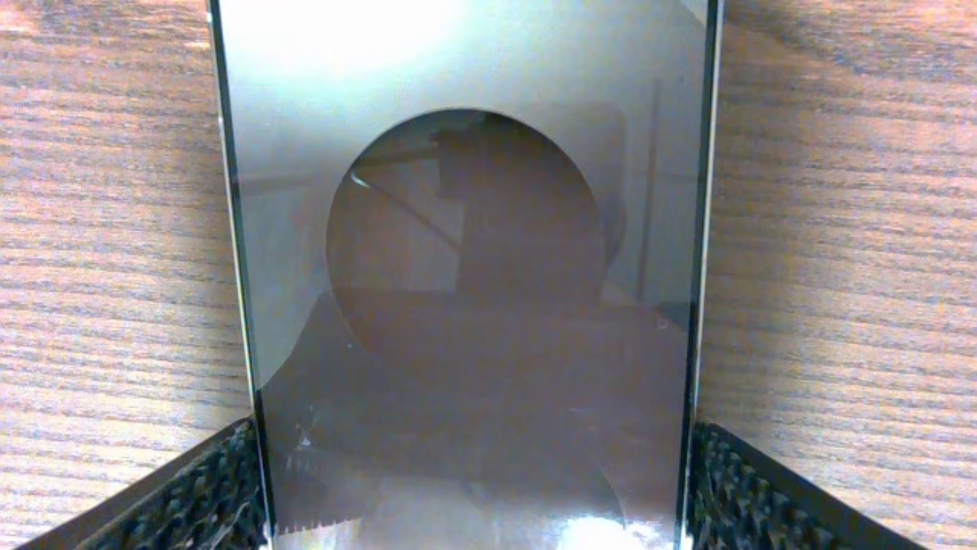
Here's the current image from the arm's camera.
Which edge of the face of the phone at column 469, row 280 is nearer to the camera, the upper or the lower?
upper

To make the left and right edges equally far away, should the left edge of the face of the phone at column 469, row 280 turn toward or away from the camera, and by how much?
turn it toward the camera by 4 degrees

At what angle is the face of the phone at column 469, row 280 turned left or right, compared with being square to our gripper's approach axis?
left by 1 degree

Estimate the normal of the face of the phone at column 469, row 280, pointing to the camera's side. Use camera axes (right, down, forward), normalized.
(-0.03, 0.18, -0.98)

